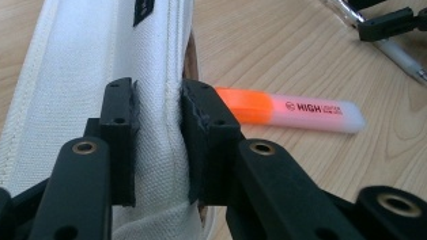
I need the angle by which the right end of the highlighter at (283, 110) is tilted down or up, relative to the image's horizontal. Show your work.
Ends: right (365, 121); left (215, 101)
Result: 8 degrees down.

